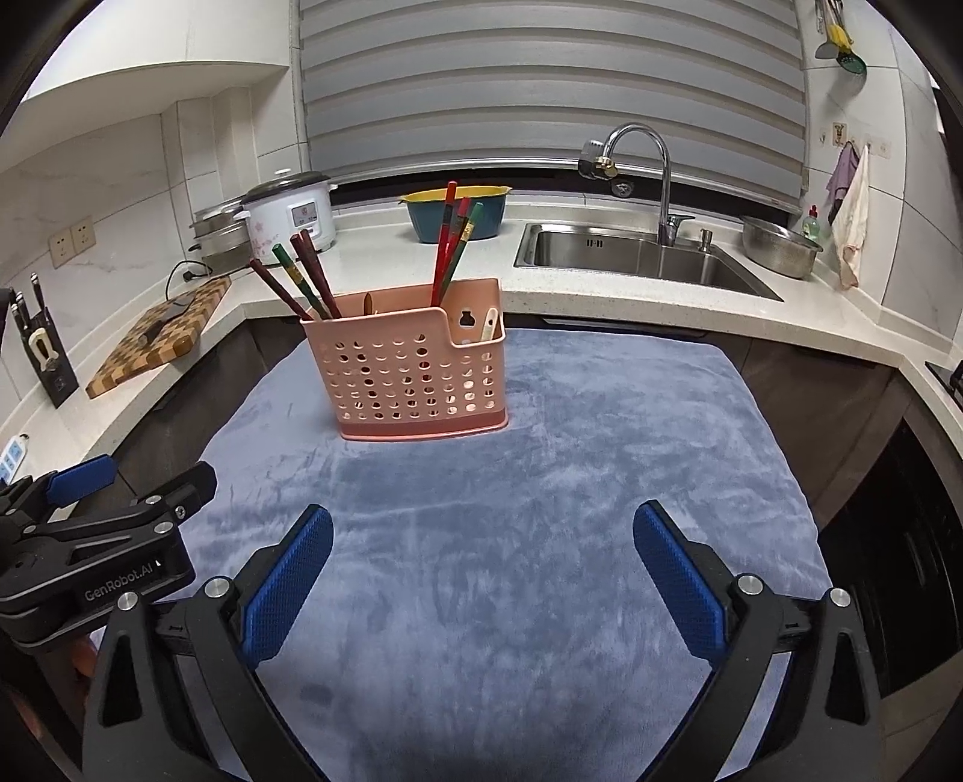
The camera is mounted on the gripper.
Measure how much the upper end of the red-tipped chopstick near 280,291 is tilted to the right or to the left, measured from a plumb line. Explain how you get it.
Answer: Ends: upper 251,259; lower 310,322
Axis, lower to upper (right, down, forward): (-0.38, -0.54, -0.75)
Up: (-0.07, -0.80, -0.60)
Result: 25 deg left
